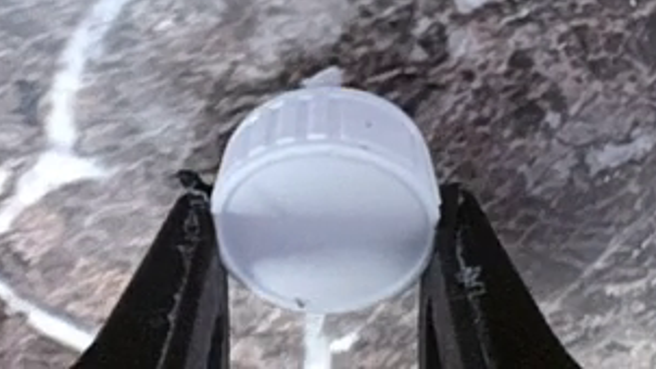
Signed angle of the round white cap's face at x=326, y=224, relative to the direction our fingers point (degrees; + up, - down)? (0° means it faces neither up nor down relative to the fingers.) 17
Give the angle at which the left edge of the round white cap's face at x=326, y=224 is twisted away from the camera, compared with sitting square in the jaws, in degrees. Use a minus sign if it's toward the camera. 3
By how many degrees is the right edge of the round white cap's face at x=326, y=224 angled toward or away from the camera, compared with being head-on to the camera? toward by 4 deg
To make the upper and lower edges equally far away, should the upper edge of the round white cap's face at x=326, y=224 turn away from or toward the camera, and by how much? turn it away from the camera by 37 deg
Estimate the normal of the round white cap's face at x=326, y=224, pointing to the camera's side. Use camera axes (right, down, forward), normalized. [-0.05, 0.56, -0.83]
